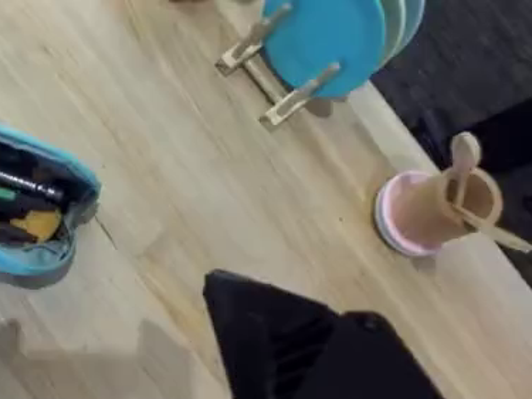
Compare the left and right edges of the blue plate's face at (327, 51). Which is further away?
left
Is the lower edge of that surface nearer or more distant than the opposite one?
more distant
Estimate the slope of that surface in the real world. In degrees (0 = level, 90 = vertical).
80 degrees
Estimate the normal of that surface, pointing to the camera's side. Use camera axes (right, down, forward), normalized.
[-0.56, 0.52, -0.64]
